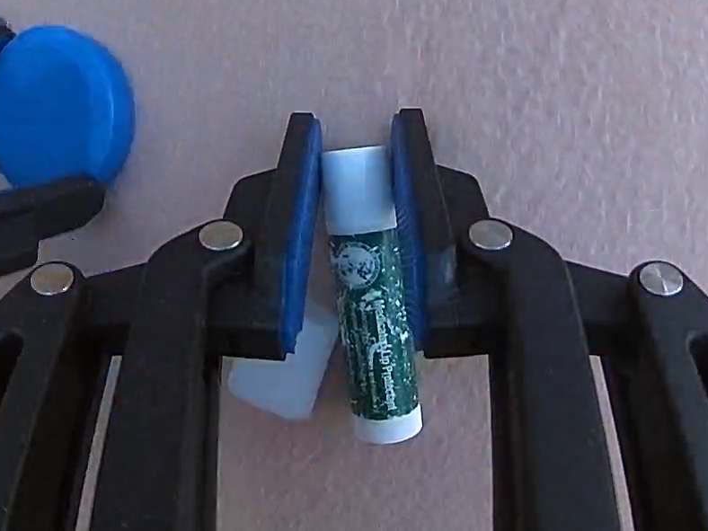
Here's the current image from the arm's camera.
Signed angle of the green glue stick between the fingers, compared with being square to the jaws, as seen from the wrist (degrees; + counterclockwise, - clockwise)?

8

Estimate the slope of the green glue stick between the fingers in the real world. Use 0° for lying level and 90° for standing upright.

1°.

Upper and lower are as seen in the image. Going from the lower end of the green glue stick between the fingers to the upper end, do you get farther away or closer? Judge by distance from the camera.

Closer.

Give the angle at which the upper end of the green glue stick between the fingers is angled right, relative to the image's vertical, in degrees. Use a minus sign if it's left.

-7

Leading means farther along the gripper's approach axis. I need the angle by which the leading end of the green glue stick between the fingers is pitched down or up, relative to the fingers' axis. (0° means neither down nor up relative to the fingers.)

55° up.

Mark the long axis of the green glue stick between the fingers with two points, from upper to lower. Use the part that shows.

column 353, row 148 and column 389, row 443

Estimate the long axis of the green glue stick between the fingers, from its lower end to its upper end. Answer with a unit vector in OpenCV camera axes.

(-0.11, -0.98, -0.15)

